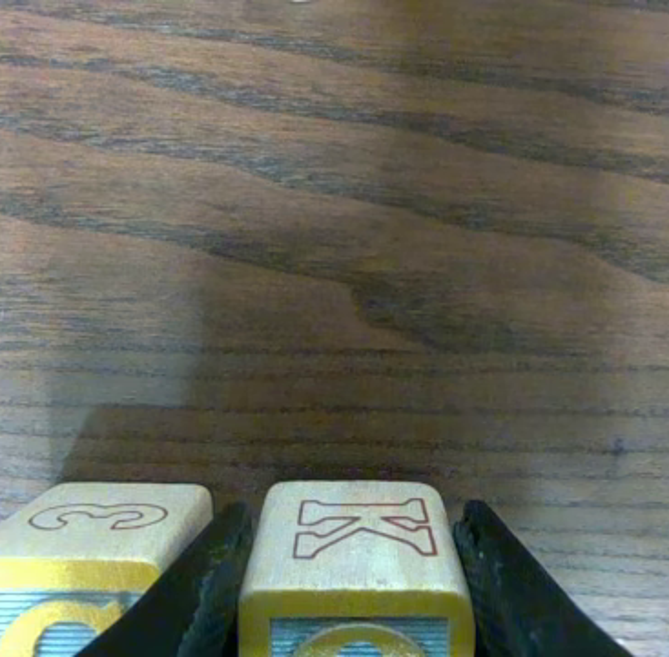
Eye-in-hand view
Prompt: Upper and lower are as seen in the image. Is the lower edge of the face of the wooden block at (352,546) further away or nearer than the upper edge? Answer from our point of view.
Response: Nearer

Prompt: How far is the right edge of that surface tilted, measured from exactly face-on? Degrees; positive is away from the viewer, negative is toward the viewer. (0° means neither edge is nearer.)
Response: 0

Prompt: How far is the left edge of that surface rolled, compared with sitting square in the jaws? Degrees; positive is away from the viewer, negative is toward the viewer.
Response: 1

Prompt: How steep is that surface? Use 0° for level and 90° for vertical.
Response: 81°

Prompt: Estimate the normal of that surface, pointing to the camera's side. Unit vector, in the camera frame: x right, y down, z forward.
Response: (-0.01, -0.97, -0.22)

